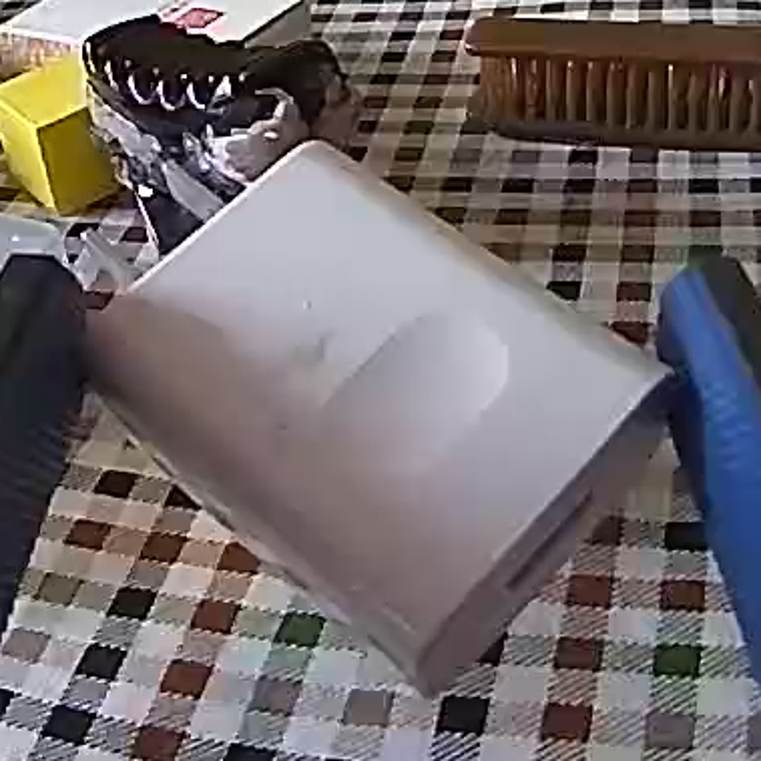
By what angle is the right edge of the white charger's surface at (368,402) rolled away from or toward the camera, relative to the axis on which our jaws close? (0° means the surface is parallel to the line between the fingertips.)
Toward the camera by 7 degrees.

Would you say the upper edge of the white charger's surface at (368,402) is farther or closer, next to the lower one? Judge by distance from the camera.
Farther.

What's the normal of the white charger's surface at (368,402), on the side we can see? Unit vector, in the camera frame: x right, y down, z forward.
(-0.10, -0.44, -0.89)

